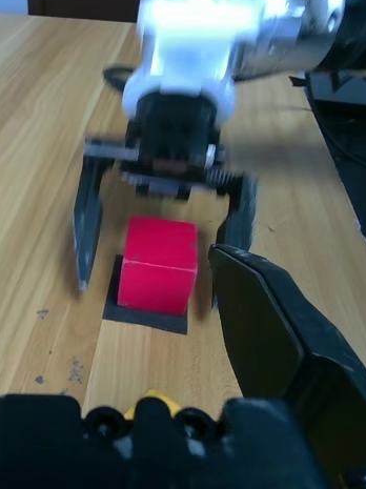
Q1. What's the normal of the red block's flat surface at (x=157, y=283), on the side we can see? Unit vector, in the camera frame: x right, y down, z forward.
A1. x=-0.03, y=0.64, z=-0.77

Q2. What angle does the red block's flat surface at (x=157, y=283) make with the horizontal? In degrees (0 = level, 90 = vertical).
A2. 88°.

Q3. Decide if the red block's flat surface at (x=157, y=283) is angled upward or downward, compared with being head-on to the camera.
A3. Downward.

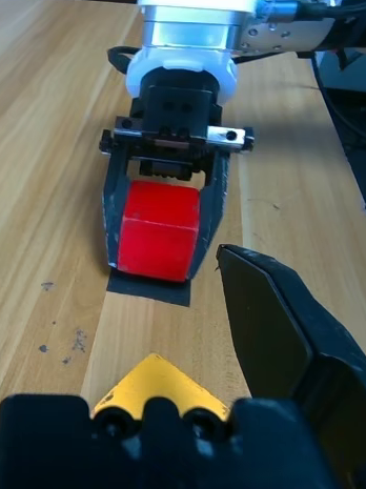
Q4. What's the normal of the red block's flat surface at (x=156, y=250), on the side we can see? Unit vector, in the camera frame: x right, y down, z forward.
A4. x=-0.06, y=0.53, z=-0.85

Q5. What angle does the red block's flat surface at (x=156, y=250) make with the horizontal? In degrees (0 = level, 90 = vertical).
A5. 80°.

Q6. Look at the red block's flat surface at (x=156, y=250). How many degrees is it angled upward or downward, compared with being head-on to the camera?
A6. 33° downward.

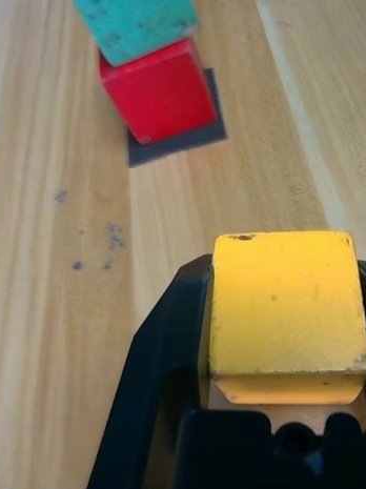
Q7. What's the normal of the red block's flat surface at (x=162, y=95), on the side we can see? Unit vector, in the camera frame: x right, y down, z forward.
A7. x=0.14, y=0.82, z=-0.56

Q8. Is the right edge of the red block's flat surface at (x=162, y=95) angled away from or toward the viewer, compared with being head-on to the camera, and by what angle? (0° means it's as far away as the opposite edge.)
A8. 6° away from the viewer.

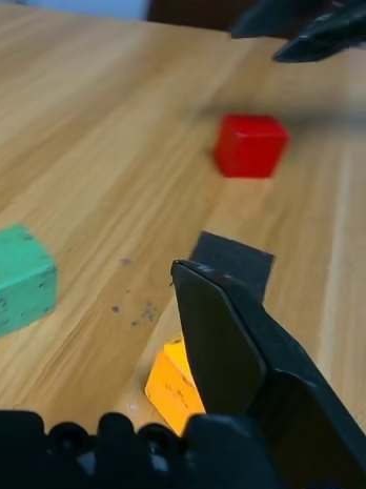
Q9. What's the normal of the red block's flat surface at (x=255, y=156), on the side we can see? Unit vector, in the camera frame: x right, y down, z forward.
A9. x=0.21, y=0.62, z=-0.76

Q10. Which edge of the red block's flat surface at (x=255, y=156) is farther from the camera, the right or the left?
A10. The right edge.

